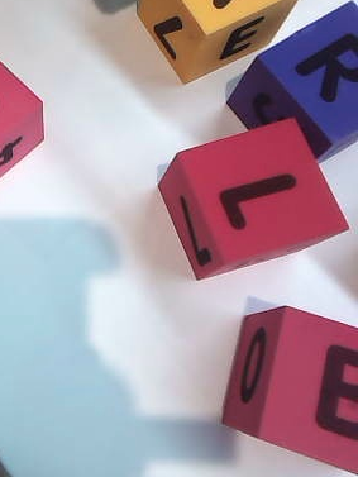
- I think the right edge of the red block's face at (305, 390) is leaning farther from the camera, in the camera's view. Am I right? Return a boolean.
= true
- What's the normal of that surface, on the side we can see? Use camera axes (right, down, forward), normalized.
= x=0.19, y=-0.20, z=-0.96
